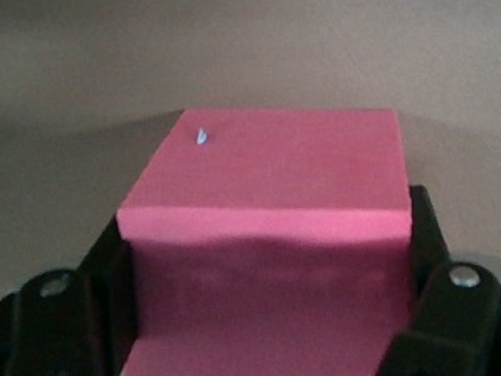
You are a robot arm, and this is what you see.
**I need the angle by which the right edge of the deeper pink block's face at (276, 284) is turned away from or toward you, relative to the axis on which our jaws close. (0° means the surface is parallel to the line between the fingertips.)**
2 degrees toward

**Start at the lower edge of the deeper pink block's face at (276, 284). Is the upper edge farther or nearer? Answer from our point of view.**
nearer

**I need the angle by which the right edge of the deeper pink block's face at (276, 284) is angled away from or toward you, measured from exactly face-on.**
6 degrees toward

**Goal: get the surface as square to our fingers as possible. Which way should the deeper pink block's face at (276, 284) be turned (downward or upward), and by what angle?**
turn it 1 degree up

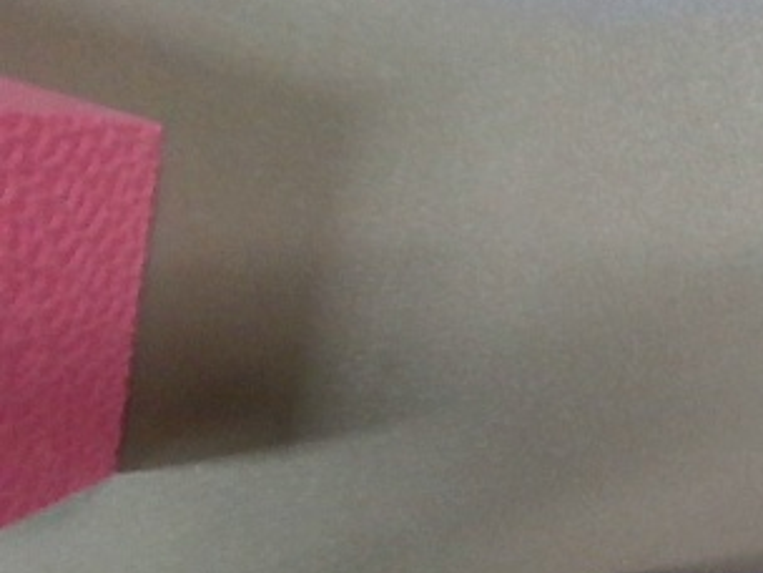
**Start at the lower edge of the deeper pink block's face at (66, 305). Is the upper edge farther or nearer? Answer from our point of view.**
nearer

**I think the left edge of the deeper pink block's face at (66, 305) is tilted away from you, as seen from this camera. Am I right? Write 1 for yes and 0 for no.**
0

